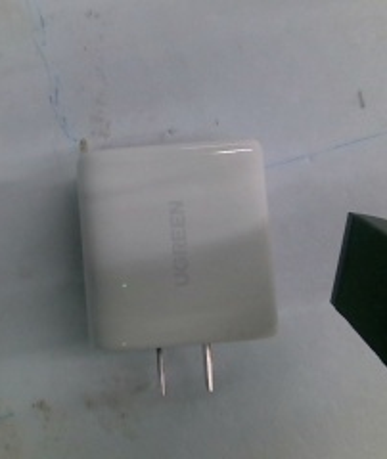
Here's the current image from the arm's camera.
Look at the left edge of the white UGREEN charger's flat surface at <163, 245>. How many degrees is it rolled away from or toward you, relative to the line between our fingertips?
Away from me by 2°.
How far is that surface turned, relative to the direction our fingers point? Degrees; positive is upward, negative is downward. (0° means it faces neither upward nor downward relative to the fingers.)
21
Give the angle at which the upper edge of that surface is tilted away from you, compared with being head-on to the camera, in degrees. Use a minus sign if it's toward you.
0
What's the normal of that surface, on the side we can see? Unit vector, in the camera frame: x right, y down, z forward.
[0.14, -0.04, -0.99]
